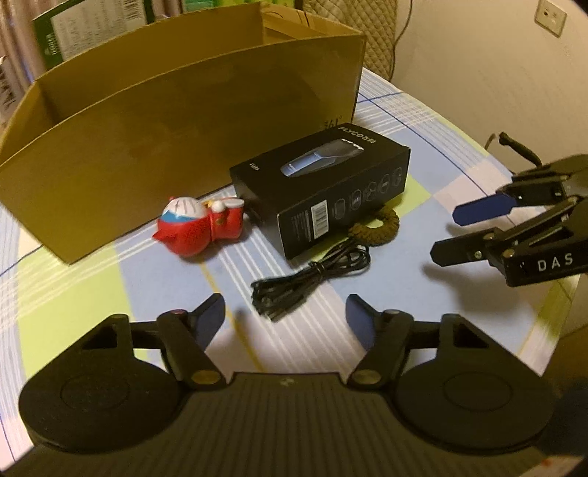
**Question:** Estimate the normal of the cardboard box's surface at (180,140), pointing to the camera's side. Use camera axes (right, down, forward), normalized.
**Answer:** (0.52, 0.74, -0.41)

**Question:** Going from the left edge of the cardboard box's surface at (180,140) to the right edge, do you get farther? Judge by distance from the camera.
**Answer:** Yes

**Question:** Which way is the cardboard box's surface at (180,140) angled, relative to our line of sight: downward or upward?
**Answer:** Downward

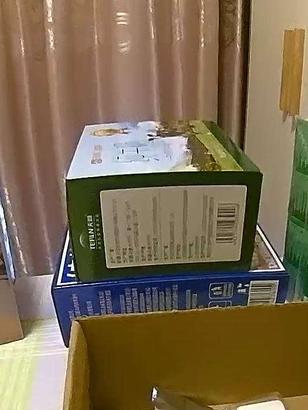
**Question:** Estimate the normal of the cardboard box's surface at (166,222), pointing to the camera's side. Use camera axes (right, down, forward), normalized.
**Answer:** (0.07, 0.38, -0.92)

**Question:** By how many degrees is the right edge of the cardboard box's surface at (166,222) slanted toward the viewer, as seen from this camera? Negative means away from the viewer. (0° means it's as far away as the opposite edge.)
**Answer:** -6

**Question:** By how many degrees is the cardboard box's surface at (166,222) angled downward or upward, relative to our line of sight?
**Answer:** Downward by 25 deg

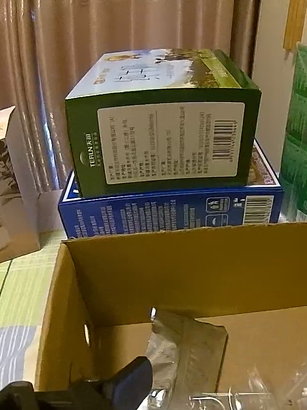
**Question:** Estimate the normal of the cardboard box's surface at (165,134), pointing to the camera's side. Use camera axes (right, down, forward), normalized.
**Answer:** (0.02, 0.58, -0.81)

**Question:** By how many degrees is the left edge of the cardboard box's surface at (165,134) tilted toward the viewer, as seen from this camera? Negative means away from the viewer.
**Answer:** 2

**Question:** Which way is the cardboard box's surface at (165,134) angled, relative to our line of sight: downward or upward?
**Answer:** Downward

